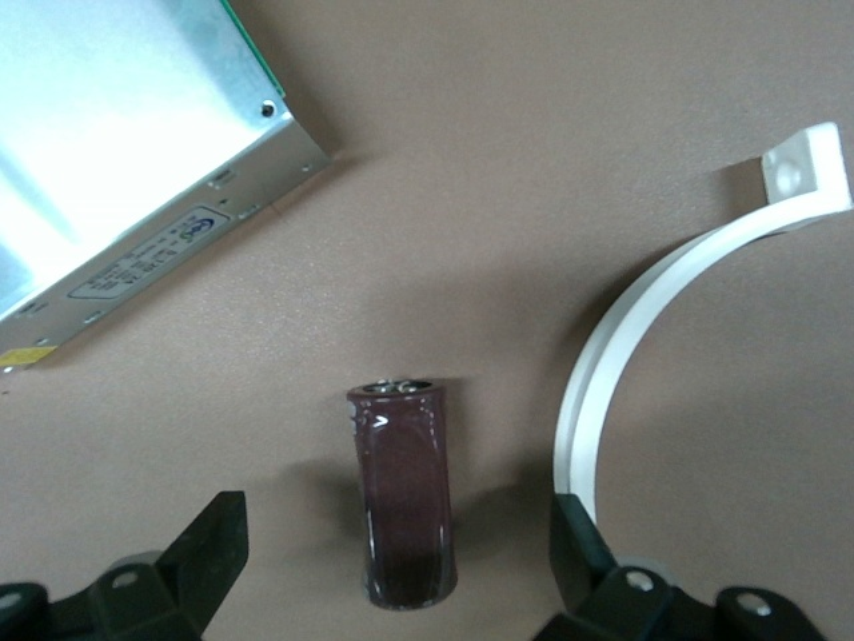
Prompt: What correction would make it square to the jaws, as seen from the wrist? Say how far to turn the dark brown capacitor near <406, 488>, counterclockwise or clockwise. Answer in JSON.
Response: {"turn": "clockwise", "degrees": 4}

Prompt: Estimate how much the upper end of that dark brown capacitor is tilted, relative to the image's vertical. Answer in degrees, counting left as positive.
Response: 5

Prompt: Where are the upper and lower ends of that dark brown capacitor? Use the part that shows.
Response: <397, 379> and <416, 609>

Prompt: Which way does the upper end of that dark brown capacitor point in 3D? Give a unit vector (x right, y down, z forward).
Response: x=-0.08, y=-1.00, z=0.01

